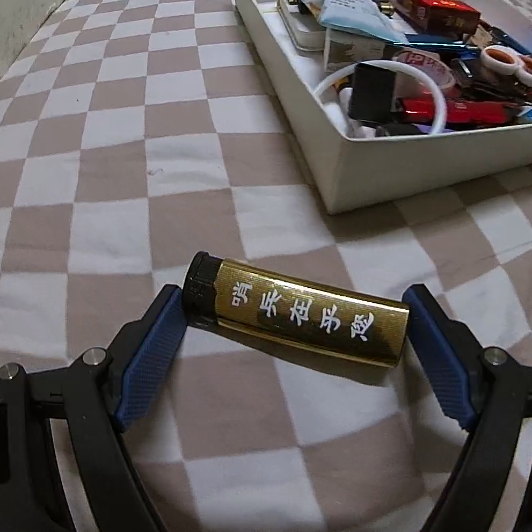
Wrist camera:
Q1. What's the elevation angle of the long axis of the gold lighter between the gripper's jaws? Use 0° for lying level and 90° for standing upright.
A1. 7°

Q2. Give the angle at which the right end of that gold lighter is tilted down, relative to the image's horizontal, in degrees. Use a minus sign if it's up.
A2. 15

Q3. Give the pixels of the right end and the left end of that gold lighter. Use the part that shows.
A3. (404,339) and (184,279)

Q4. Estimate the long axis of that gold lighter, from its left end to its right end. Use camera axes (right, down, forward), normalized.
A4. x=0.94, y=0.26, z=-0.22

